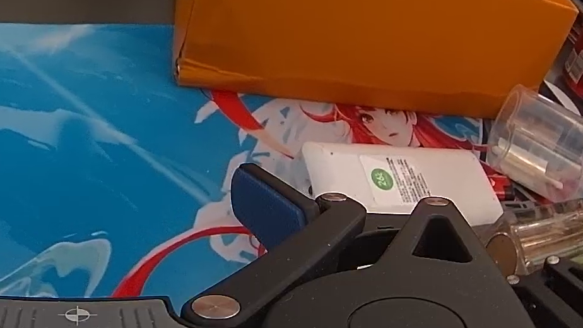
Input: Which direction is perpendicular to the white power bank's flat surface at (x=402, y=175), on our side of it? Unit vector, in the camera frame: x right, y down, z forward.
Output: (0.40, -0.62, -0.68)
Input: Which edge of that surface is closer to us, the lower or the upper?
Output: Lower.
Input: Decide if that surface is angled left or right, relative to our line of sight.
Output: Right.
